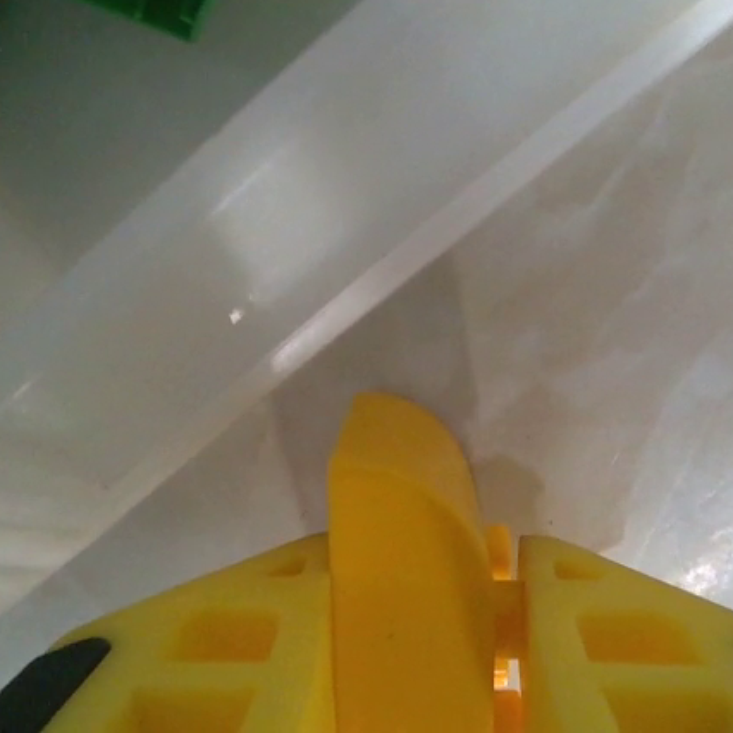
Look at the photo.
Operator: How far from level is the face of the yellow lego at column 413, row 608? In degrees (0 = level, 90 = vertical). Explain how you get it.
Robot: Normal (right, down, forward): [-0.08, 0.03, -1.00]
Up: [-0.16, 0.22, -0.96]
Result: 12°
